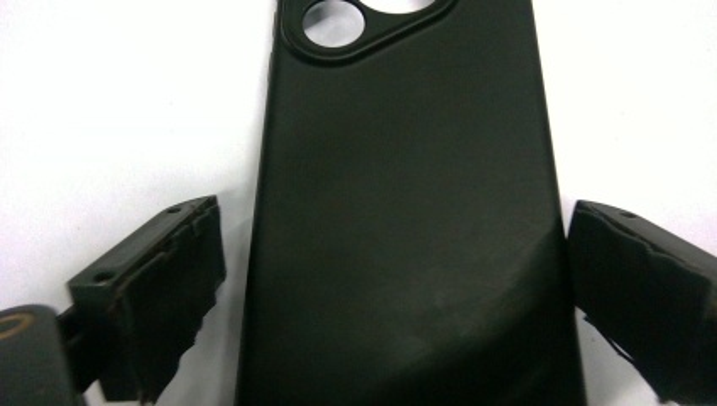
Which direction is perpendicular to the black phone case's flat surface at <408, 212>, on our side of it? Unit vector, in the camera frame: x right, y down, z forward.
[-0.04, -0.25, -0.97]

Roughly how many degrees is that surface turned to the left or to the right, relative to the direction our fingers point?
3° left

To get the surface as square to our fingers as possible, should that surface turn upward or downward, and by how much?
Turn it 32° down

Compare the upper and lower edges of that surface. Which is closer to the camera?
Lower

